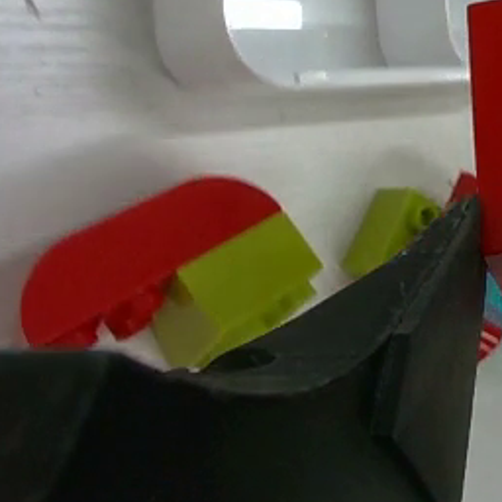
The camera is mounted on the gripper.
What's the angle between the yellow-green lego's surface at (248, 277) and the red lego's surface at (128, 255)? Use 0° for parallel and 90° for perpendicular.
3°
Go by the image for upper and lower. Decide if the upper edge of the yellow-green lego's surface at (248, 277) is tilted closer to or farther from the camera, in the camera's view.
Farther
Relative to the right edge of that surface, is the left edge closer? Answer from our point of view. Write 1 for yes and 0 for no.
1
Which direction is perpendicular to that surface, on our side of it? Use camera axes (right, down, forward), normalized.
x=0.29, y=-0.30, z=-0.91
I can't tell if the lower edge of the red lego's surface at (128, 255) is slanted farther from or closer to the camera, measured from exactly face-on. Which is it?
Closer
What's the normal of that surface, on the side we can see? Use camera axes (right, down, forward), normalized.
x=0.25, y=-0.32, z=-0.92
